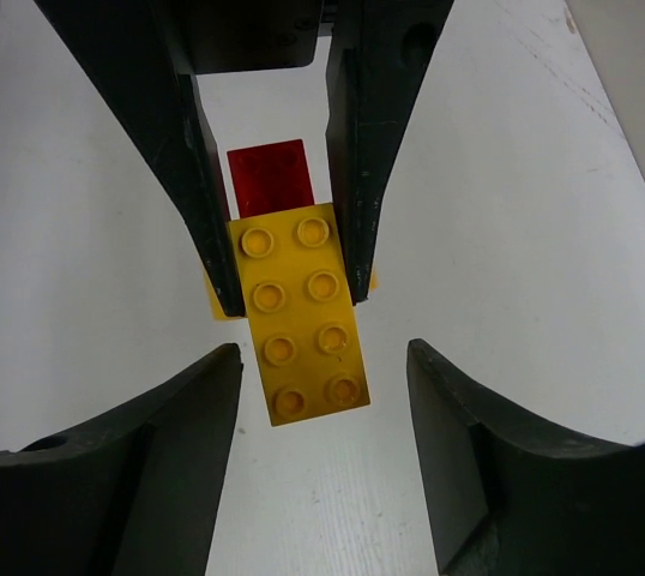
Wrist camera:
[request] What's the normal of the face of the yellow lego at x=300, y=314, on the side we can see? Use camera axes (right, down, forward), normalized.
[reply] [0.09, 0.04, -0.99]
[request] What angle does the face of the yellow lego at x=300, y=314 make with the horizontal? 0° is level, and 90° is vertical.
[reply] 24 degrees.
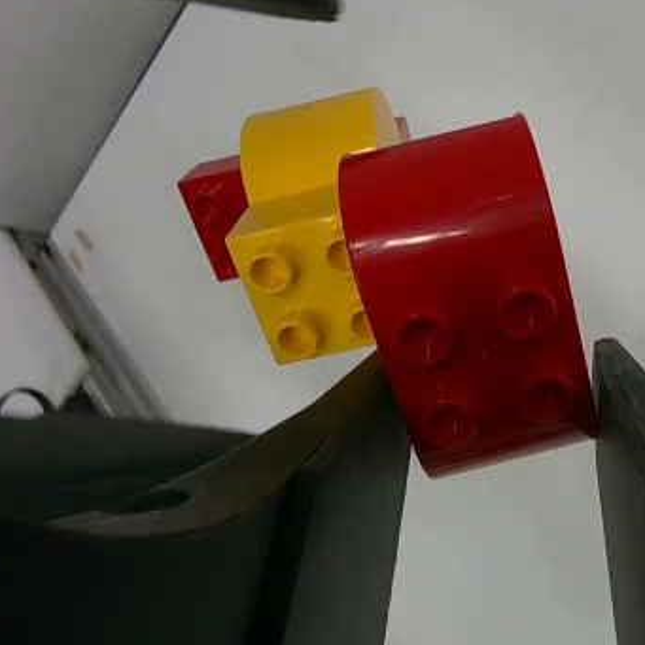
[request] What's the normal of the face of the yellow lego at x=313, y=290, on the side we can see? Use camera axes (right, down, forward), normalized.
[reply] [-0.22, 0.48, -0.85]
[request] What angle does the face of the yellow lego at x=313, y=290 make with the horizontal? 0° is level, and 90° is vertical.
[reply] 43 degrees.
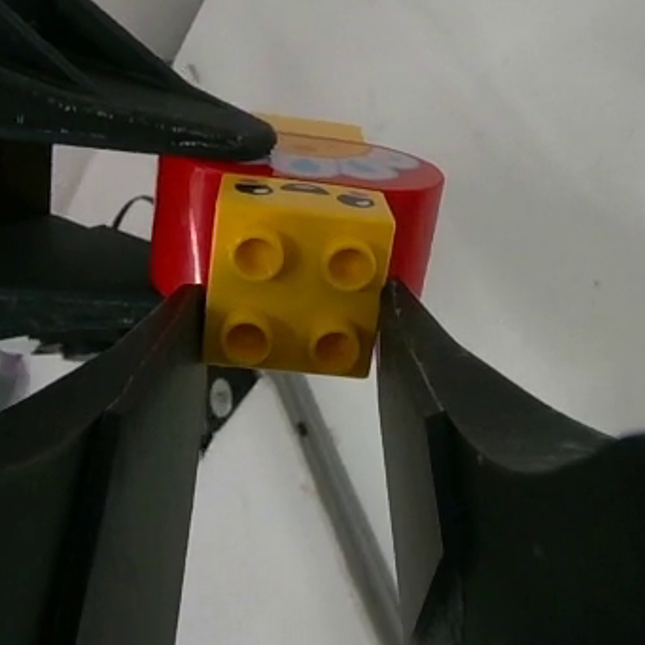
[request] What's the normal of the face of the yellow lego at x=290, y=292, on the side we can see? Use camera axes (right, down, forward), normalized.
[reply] [0.05, 0.37, -0.93]
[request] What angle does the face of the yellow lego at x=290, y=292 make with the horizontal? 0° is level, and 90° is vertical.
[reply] 57 degrees.
